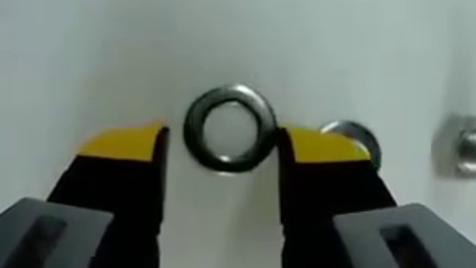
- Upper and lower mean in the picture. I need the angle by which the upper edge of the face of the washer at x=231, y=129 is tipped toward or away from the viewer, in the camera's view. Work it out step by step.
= Normal (right, down, forward): [0.05, 0.11, -0.99]
Result: 6 degrees toward.
